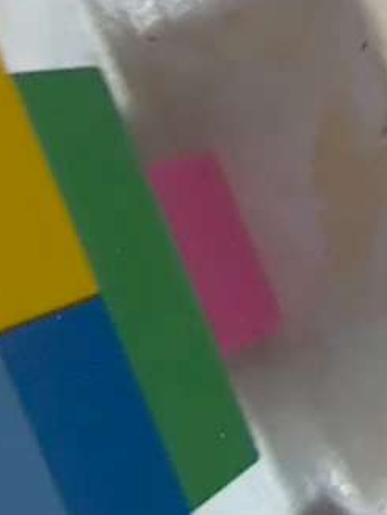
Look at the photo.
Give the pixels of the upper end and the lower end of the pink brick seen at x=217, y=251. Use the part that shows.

x=179, y=156 and x=256, y=344

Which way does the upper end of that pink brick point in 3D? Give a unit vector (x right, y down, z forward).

(-0.39, -0.92, 0.03)

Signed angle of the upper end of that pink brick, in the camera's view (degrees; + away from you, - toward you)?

1

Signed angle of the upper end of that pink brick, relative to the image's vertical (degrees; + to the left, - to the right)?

22

